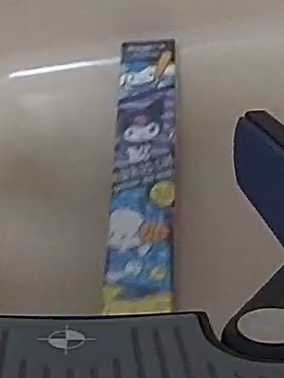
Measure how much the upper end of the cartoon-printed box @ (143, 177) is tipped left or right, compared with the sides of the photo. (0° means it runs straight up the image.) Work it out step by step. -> Ends: upper (149, 39); lower (135, 315)
Result: 3 deg right
